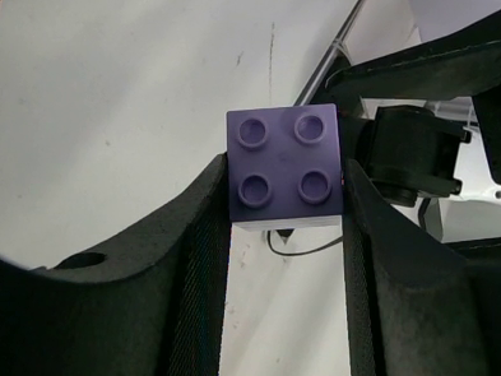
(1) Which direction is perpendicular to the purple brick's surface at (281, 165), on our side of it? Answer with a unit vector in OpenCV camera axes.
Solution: x=-0.13, y=-0.11, z=-0.99
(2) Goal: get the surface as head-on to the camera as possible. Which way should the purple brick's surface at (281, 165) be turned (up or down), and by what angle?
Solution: Turn it 9 deg down.
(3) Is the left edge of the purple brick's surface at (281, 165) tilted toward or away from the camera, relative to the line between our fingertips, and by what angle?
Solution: 0 deg.
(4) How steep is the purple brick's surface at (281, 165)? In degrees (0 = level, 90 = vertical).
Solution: 64 deg.
